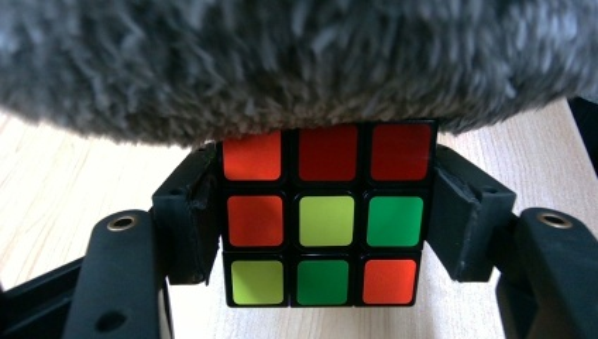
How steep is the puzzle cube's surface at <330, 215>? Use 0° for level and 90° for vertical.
45 degrees
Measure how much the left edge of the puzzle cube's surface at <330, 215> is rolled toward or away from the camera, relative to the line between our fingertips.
1 degree away
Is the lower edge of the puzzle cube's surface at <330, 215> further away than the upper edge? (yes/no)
yes
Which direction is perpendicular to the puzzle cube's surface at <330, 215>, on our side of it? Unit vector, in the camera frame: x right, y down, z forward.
x=-0.01, y=0.26, z=-0.97
